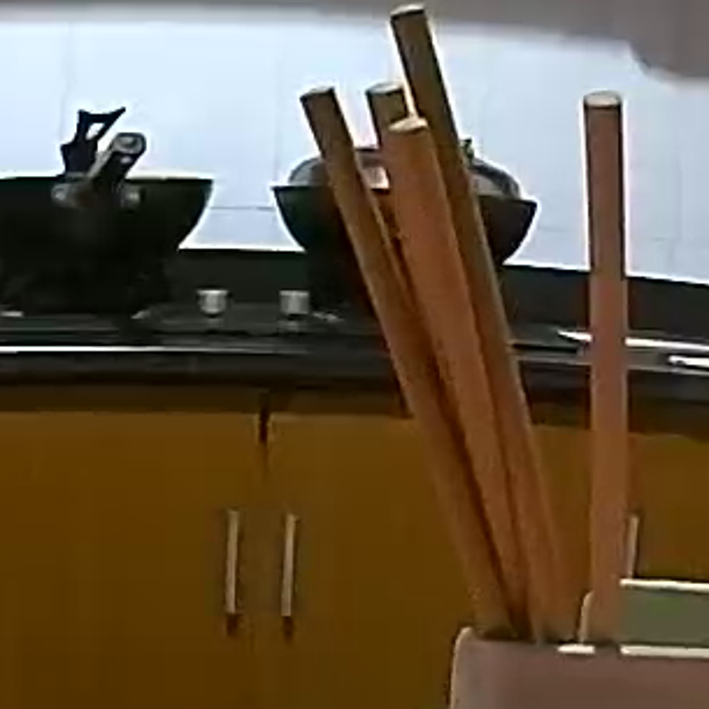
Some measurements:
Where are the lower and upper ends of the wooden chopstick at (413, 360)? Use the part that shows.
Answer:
(502, 635) and (315, 90)
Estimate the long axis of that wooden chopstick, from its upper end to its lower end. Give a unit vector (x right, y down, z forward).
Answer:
[0.32, 0.92, 0.24]
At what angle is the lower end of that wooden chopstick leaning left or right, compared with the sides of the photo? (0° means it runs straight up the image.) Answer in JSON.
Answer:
{"direction": "right", "degrees": 19}
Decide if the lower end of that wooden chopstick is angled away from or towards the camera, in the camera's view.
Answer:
Away.
